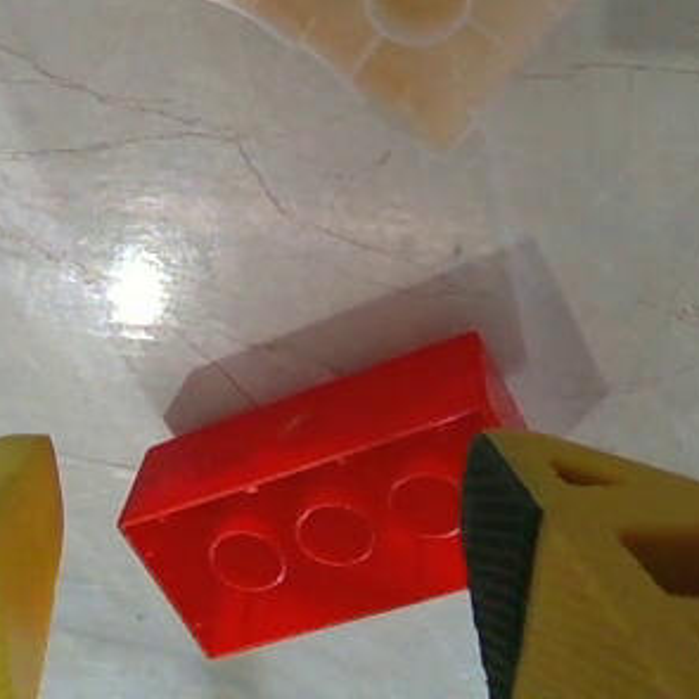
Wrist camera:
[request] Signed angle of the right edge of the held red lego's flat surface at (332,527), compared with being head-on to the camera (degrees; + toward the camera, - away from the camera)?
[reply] 7
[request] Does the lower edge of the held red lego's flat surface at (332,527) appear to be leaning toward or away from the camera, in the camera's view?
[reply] Away.
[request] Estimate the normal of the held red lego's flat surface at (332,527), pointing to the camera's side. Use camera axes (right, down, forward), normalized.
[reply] x=-0.07, y=0.55, z=-0.83
